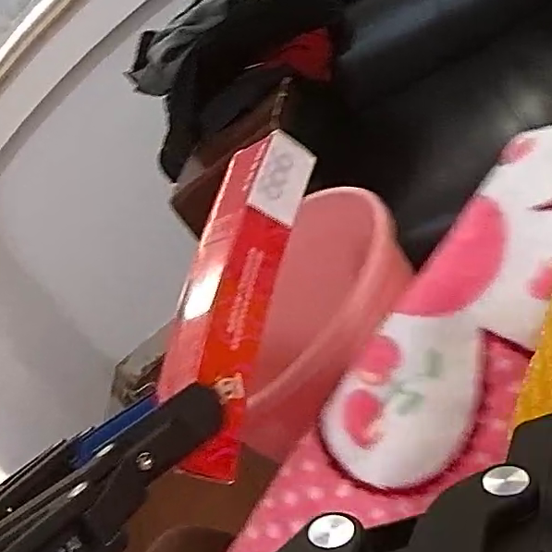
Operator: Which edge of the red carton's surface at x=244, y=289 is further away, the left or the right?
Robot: the right edge
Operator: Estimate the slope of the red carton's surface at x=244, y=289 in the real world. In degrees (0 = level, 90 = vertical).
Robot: 77 degrees
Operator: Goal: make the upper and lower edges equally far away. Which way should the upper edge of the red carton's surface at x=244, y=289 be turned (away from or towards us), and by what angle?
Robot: turn it 9 degrees towards us
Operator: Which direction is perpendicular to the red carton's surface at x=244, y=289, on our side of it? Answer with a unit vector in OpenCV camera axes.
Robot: [0.41, -0.16, -0.90]
